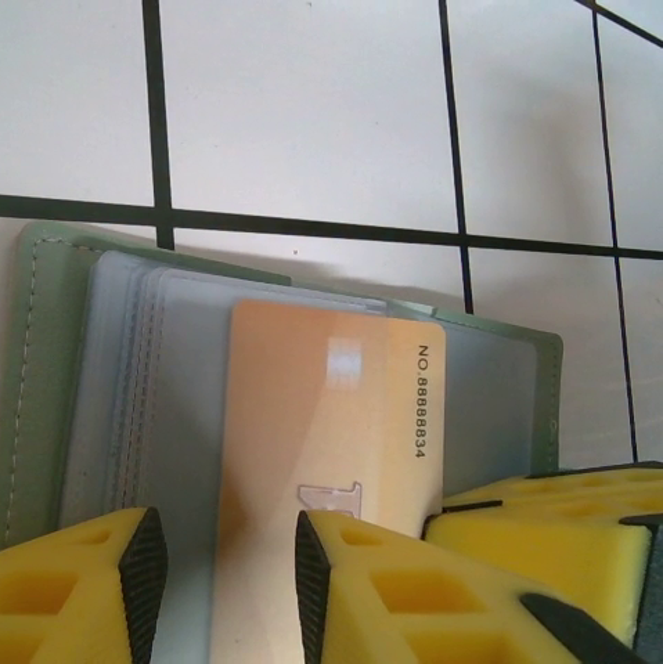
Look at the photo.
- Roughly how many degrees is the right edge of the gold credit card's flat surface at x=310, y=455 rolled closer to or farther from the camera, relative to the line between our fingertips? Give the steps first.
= Normal (right, down, forward): (0.58, -0.03, -0.81)
Line between the fingertips: (0.98, 0.00, 0.20)
Result: 24° farther from the camera.
